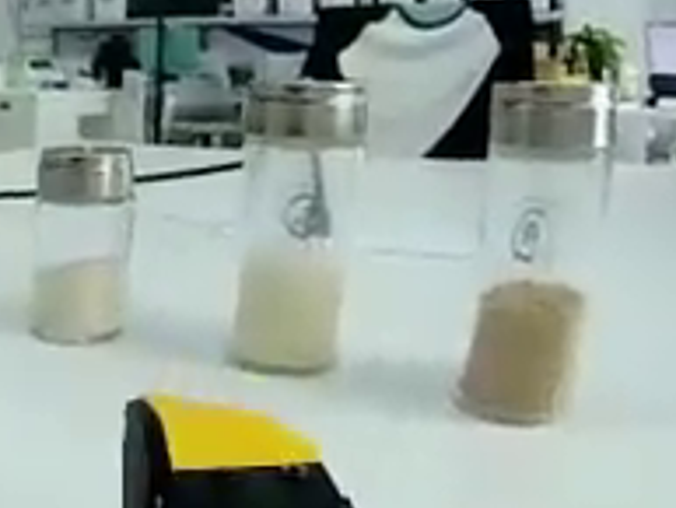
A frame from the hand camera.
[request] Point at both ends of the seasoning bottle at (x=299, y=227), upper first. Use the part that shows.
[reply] (x=307, y=81) and (x=280, y=372)
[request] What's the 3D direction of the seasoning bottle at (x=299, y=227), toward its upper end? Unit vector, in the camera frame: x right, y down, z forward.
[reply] x=0.09, y=-0.97, z=-0.24
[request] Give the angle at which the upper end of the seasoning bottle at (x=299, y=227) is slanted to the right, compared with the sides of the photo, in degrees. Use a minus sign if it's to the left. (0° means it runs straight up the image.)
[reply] 5
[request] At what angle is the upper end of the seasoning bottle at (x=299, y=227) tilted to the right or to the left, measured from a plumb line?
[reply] 1 deg right
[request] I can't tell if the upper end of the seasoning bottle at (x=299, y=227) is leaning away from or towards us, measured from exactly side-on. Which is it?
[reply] towards
